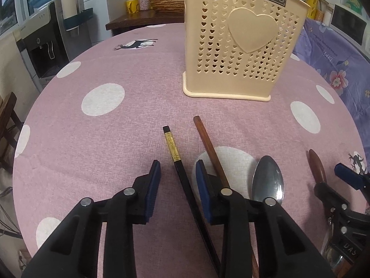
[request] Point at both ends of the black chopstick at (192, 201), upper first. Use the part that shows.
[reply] (165, 125) and (221, 273)
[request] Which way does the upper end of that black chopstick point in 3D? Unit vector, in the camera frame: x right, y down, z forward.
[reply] x=-0.34, y=-0.82, z=0.46
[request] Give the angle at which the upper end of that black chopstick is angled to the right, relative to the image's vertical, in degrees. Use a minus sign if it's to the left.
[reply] -21
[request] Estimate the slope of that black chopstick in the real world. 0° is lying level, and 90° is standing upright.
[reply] 2°
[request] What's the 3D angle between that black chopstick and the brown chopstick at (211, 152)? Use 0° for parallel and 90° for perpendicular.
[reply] 2°
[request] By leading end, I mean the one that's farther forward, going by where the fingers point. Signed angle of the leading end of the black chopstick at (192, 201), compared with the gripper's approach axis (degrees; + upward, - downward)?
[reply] 39
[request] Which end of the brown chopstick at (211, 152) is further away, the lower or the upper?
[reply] Upper
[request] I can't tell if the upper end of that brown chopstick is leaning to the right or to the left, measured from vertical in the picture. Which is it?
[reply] Left
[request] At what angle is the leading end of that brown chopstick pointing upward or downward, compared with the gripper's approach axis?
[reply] 39° up
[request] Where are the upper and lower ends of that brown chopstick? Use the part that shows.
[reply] (194, 116) and (227, 189)
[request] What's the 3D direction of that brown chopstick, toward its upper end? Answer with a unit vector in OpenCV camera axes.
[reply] x=-0.31, y=-0.82, z=0.48
